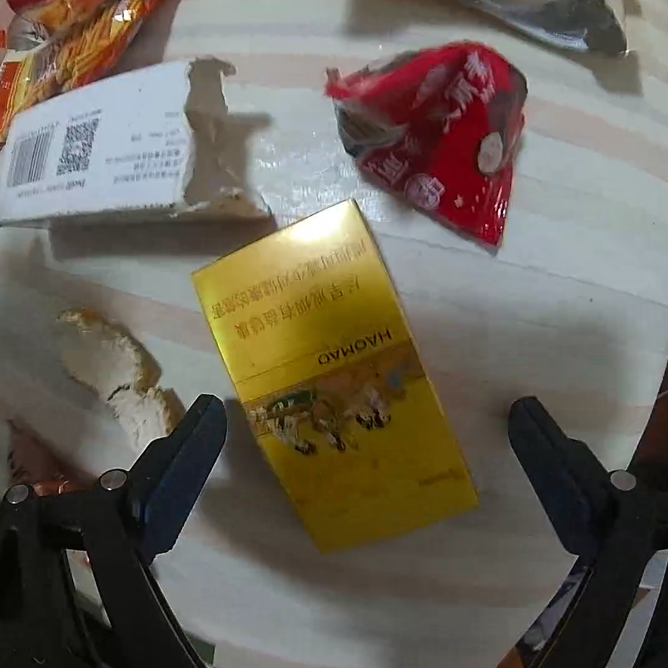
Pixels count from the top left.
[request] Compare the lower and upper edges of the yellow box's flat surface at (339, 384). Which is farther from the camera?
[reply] The lower edge
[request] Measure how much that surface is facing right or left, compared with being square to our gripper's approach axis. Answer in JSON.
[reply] {"direction": "left", "degrees": 1}
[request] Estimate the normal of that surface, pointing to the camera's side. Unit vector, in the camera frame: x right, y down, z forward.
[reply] [-0.10, 0.12, -0.99]
